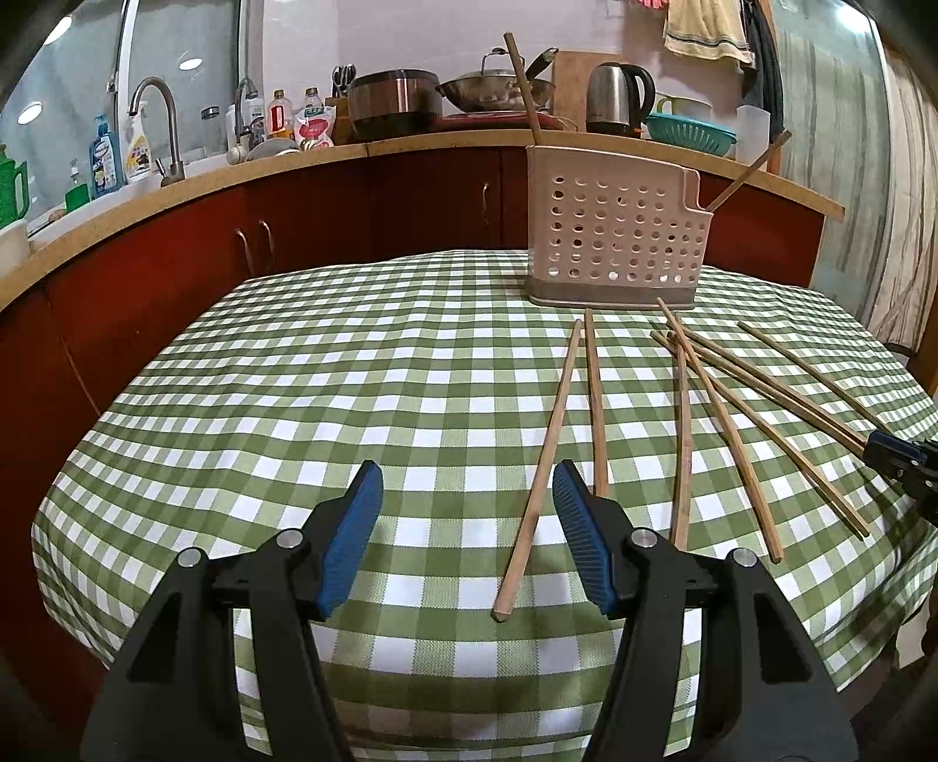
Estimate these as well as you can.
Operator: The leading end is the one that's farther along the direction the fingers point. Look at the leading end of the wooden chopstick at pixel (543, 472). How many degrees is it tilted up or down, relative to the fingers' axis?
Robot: 21° up
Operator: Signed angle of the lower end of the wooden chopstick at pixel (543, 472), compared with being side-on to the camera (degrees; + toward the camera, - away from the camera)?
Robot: 50
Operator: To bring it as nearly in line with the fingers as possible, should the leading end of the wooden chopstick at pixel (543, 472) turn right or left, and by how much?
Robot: turn it 21° left
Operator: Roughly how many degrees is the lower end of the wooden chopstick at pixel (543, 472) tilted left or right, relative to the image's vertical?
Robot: 15° left
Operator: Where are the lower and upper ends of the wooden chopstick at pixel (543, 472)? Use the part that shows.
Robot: (497, 621) and (577, 319)
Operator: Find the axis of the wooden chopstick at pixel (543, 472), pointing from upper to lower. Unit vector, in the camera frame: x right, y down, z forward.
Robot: (-0.33, 0.56, -0.76)
